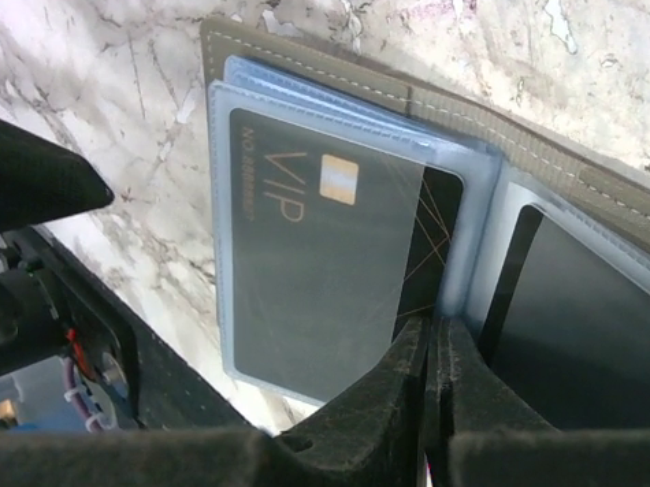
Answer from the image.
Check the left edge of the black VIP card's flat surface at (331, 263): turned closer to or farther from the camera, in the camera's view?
farther

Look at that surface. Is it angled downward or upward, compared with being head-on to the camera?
down

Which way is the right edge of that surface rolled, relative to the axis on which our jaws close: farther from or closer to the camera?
closer

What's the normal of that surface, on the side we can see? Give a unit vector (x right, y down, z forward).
(-0.54, 0.41, -0.73)

